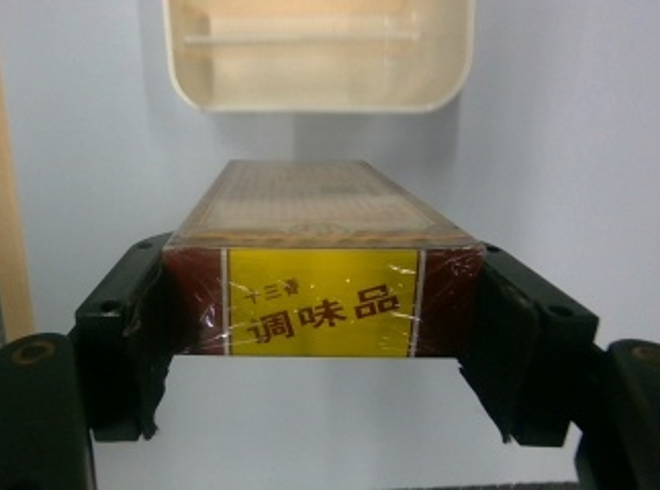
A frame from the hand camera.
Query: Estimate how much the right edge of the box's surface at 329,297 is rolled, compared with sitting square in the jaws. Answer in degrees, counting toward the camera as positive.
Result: 0
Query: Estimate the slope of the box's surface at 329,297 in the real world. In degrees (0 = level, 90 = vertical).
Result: 4°.
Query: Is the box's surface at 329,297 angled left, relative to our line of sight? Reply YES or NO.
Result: NO
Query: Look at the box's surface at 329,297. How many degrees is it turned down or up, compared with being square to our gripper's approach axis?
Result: 0°.
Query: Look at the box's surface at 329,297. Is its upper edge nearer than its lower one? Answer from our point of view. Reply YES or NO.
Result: YES
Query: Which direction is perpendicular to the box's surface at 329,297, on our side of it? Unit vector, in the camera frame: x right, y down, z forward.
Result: (0.13, 0.30, -0.94)
